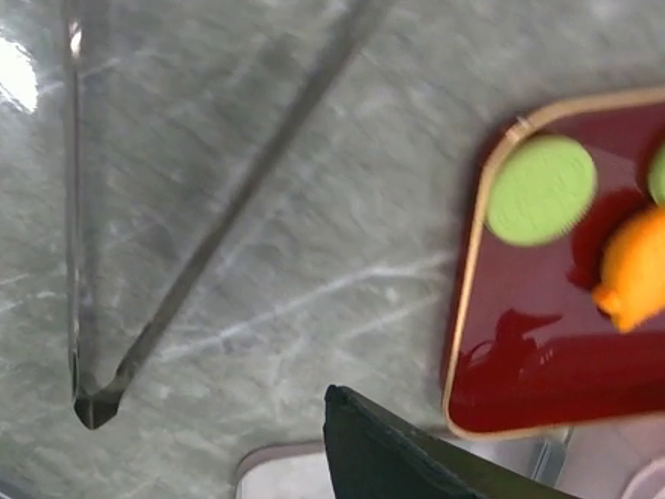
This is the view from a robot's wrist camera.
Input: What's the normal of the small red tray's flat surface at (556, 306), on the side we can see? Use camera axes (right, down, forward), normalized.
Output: (0.27, 0.45, -0.85)
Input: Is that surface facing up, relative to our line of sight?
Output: No.
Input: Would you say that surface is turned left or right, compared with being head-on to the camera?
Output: Right.
